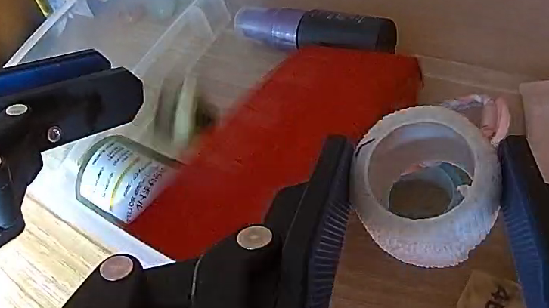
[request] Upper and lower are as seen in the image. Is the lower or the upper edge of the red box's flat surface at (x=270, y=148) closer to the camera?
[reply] the lower edge
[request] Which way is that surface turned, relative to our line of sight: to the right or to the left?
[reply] to the left
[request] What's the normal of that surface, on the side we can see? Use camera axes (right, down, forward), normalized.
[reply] (-0.20, -0.72, -0.66)
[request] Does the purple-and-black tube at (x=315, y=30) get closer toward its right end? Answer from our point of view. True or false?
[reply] true
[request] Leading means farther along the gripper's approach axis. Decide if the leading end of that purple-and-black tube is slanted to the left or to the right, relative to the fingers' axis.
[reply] to the left
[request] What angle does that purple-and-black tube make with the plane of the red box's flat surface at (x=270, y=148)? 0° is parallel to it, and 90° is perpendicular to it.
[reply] 5°
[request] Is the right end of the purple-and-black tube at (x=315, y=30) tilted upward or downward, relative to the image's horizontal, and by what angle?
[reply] downward by 4°
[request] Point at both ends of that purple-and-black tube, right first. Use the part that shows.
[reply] (x=397, y=36) and (x=234, y=24)
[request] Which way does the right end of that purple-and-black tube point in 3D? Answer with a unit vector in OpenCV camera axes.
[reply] (0.81, 0.18, -0.56)
